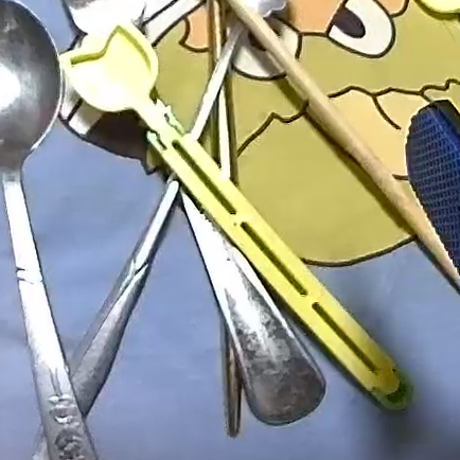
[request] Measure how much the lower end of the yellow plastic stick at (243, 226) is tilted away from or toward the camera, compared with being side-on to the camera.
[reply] 0°
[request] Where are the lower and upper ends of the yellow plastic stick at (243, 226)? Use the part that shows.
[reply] (407, 403) and (86, 37)
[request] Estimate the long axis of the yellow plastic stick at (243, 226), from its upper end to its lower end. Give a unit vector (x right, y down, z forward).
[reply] (0.64, 0.77, -0.01)
